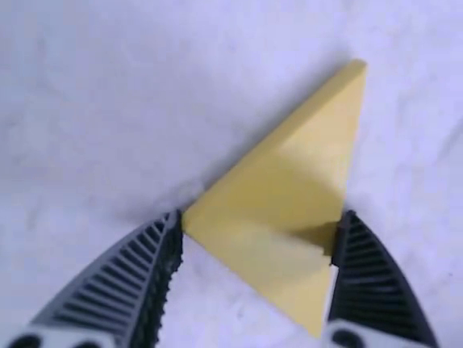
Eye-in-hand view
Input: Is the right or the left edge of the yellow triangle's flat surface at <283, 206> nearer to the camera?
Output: the left edge
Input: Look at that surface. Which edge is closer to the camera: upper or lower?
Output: the upper edge
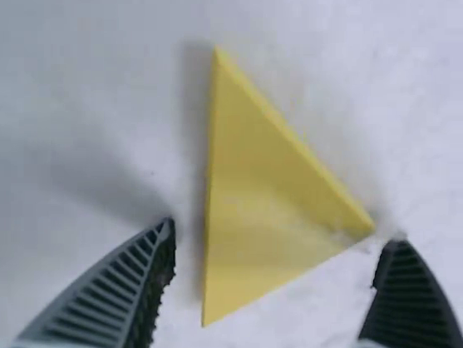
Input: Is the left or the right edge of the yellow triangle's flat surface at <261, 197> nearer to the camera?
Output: the left edge
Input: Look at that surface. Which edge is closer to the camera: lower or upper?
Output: the upper edge
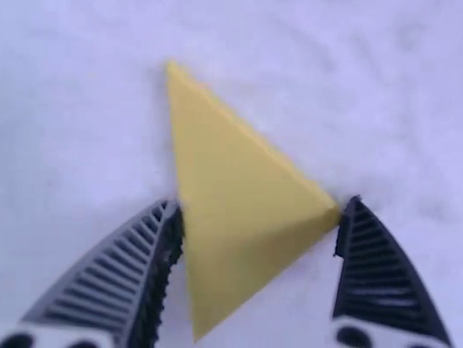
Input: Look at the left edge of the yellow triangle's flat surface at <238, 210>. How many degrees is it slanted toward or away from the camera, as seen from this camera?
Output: 2° away from the camera
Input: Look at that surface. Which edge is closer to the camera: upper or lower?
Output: the upper edge
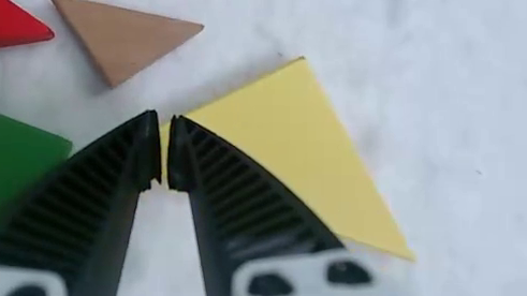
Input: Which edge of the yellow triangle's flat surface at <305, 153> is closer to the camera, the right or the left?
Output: the left edge
